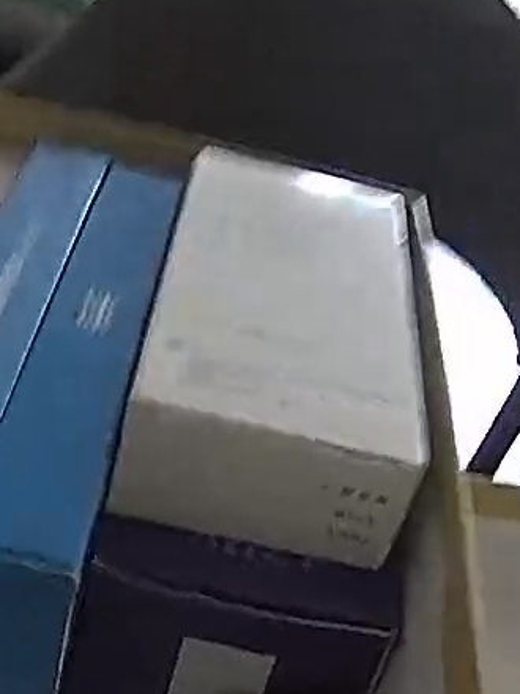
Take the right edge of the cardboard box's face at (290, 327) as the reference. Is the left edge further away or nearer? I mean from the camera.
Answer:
Nearer.
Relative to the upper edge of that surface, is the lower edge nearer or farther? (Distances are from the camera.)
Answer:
Nearer.
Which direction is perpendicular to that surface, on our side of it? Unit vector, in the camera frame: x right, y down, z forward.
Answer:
[0.24, -0.83, -0.51]
